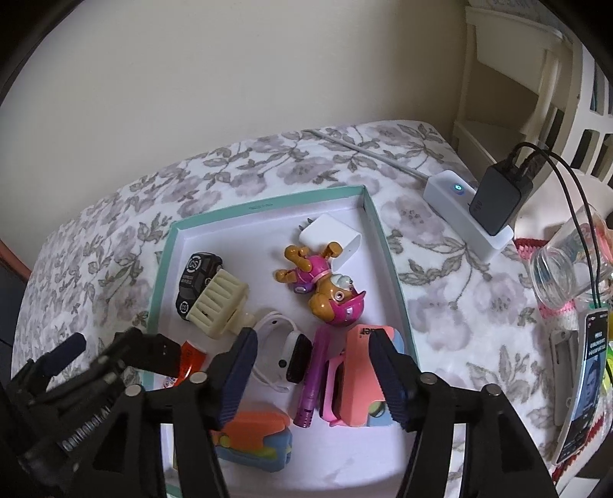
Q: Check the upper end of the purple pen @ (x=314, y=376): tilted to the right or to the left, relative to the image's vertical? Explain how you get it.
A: Ends: upper (x=326, y=325); lower (x=301, y=427)
Result: right
